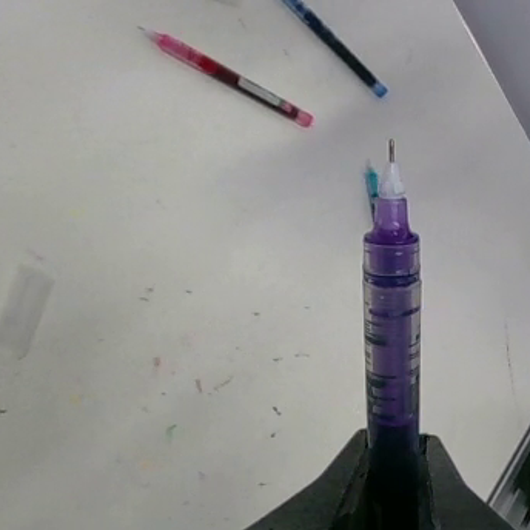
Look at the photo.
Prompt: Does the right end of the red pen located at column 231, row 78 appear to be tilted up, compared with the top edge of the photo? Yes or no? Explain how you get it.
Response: Ends: right column 311, row 122; left column 140, row 28
Result: No

